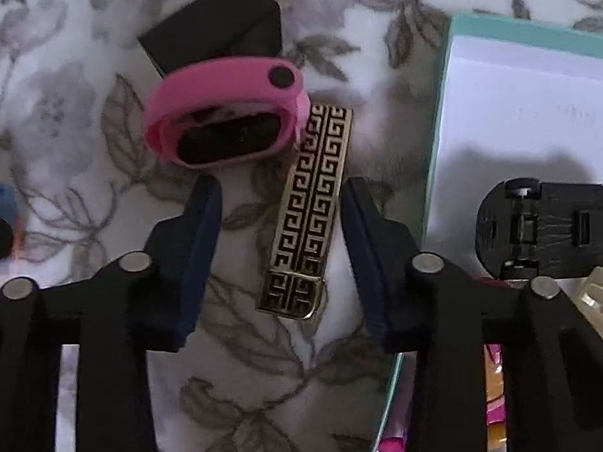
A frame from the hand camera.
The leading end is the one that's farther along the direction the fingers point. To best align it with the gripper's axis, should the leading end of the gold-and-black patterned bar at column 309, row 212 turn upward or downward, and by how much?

Turn it down by 49 degrees.

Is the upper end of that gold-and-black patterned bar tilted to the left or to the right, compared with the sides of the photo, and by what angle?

Right by 12 degrees.

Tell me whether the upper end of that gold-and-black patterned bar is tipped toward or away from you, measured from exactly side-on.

Away.

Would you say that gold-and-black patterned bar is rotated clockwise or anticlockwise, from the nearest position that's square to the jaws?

Clockwise.

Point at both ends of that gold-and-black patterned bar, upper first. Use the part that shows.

column 330, row 104 and column 284, row 318

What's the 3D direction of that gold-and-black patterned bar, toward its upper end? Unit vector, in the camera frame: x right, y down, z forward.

[0.21, -0.97, 0.10]

